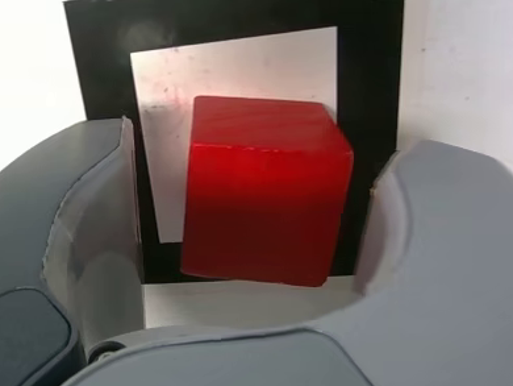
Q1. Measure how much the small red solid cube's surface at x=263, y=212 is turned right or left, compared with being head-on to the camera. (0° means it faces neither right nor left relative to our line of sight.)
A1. Right by 2°.

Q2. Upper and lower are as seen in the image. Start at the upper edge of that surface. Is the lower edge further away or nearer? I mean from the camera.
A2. Further away.

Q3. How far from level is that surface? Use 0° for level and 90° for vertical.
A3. 4°.

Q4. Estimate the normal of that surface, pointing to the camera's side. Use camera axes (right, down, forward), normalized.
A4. (0.02, 0.42, -0.91)

